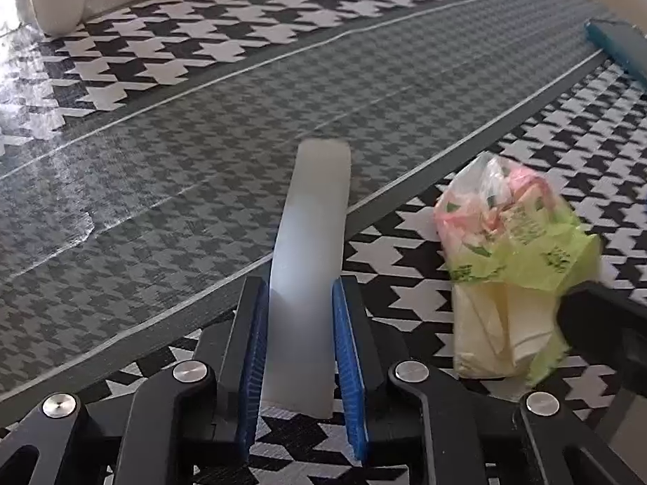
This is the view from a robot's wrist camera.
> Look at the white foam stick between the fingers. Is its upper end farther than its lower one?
Yes
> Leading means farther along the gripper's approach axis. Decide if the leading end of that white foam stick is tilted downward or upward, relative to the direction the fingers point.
Up
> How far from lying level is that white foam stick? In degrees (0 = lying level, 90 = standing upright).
2 deg
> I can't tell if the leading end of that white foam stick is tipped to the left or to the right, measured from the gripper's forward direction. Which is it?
Right
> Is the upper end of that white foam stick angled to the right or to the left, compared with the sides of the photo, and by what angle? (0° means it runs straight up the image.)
7 deg right
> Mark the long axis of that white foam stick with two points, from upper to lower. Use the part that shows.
(323, 138) and (287, 415)
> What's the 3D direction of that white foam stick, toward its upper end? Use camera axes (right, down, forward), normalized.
x=0.09, y=-0.85, z=0.51
